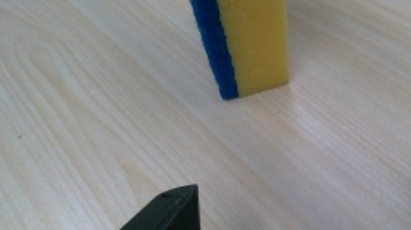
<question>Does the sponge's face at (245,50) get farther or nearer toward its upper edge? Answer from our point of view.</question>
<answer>nearer</answer>
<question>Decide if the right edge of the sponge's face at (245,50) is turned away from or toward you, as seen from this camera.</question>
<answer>away</answer>
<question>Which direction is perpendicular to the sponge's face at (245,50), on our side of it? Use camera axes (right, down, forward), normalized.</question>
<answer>(0.19, 0.76, -0.63)</answer>
